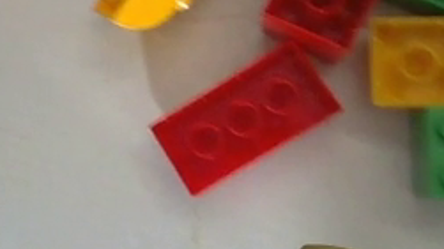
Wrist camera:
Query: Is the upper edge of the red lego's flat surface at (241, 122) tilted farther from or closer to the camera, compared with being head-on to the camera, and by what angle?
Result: 4 deg farther
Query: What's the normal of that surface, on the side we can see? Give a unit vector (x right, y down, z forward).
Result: x=-0.04, y=-0.06, z=-1.00
